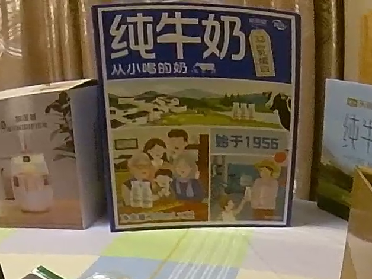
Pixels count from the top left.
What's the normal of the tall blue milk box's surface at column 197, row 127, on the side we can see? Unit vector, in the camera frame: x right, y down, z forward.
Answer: x=0.16, y=0.14, z=-0.98
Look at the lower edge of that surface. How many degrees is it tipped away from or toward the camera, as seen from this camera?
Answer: Away from the camera by 7°.
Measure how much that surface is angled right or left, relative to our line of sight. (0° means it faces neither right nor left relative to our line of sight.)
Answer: Right by 11°.
